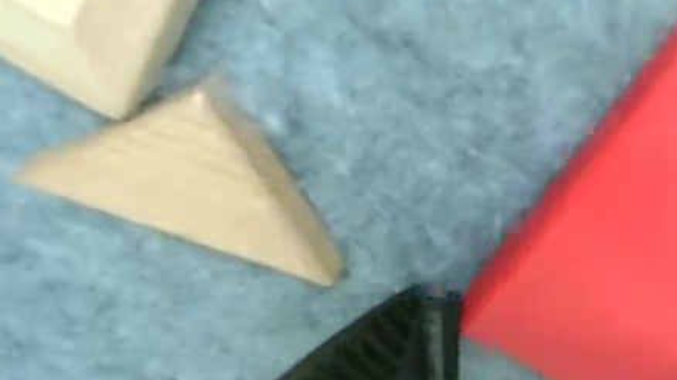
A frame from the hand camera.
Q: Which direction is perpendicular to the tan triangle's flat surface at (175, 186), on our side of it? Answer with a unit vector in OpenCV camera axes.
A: [-0.27, 0.53, -0.80]
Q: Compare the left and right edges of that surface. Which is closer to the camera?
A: right
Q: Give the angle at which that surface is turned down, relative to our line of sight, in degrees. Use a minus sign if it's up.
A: 36
